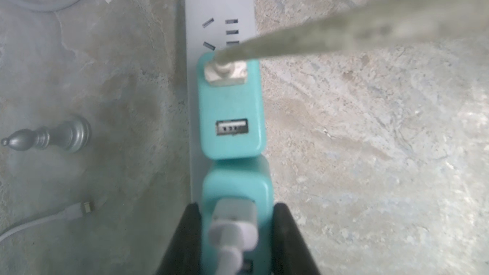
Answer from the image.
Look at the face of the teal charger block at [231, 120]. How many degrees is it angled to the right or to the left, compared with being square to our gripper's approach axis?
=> to the left by 9 degrees
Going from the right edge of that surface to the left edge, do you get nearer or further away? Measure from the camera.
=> further away
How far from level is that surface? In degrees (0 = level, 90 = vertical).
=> 8 degrees
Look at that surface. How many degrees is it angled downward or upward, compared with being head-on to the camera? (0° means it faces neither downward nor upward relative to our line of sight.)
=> downward by 5 degrees
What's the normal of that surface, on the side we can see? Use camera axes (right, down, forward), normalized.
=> (-0.09, 0.15, -0.99)
